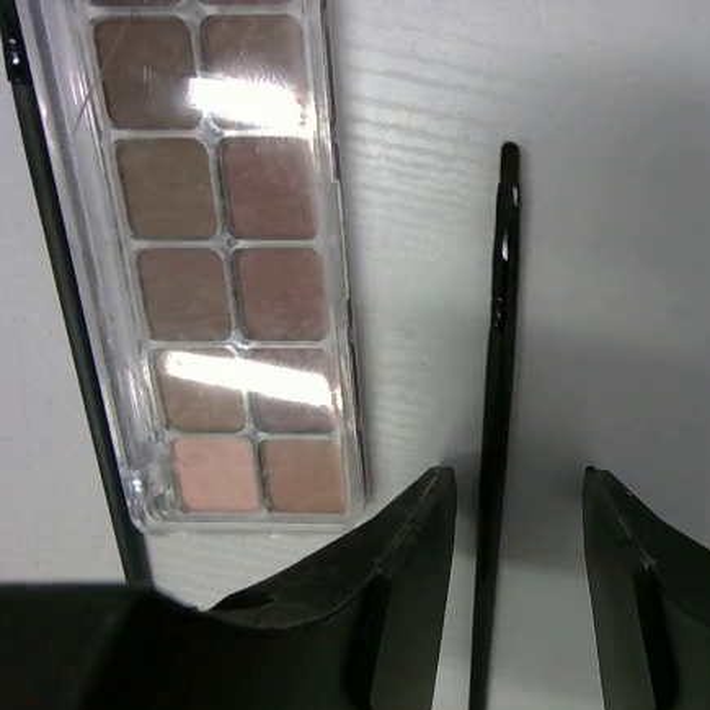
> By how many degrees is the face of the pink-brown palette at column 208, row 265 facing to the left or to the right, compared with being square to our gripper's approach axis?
3 degrees to the left
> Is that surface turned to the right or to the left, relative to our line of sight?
To the left
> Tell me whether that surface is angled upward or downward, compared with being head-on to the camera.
Downward
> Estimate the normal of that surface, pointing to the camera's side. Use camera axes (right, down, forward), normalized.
x=-0.29, y=0.28, z=-0.91
